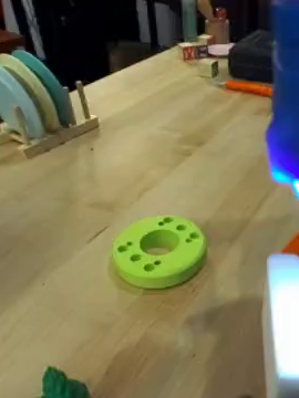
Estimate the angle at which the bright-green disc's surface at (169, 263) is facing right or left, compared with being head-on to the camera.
Left by 8 degrees.
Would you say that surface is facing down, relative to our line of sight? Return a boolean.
False
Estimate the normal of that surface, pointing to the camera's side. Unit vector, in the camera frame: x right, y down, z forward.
(-0.11, -0.80, -0.58)
